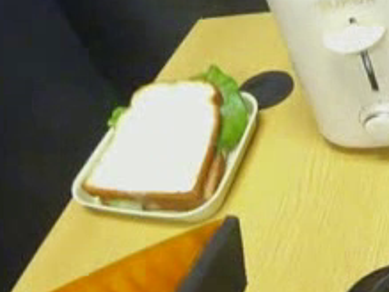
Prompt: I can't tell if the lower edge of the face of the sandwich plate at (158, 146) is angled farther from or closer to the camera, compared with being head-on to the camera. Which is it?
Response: Closer.

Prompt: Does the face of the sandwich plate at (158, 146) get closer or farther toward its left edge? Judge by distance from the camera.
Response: Farther.

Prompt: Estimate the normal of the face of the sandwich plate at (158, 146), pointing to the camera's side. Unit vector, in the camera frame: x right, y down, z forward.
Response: [-0.32, -0.62, -0.71]

